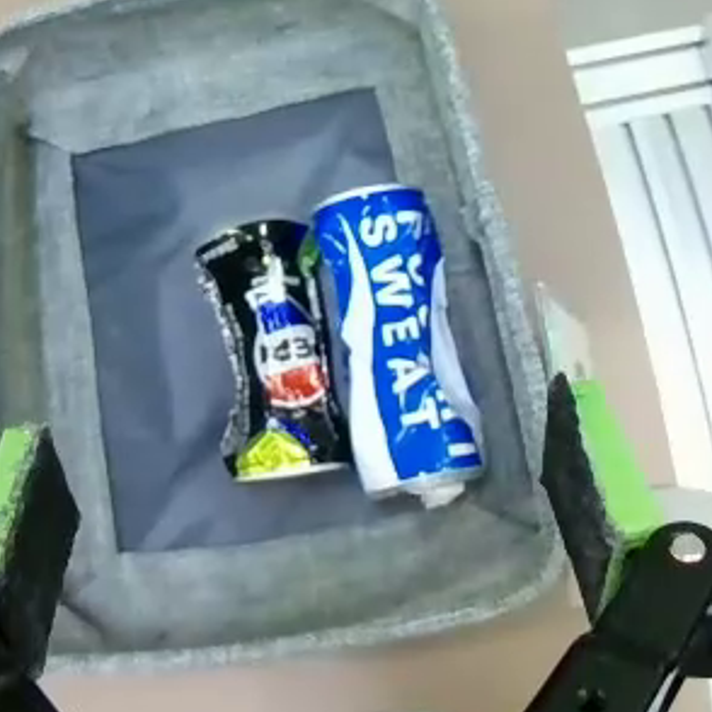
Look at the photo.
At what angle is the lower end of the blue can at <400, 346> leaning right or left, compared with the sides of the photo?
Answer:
right by 8°
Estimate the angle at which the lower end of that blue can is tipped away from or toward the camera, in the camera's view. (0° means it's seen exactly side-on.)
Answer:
toward by 15°
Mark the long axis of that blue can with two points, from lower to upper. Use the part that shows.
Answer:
<420, 508> and <376, 185>
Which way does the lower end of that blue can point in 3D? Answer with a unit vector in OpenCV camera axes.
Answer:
(0.12, 0.96, -0.25)
